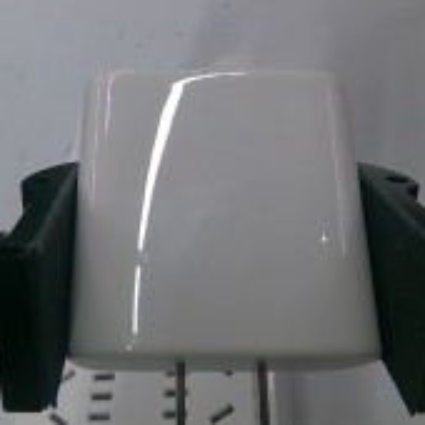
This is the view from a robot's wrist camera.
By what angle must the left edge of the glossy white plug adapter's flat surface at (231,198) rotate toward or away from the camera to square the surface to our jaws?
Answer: turn it away from the camera by 2°
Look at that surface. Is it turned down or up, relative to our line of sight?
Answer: up
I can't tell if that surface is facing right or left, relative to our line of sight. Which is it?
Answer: right
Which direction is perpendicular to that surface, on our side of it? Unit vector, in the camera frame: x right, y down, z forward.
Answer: [0.12, -0.38, -0.92]
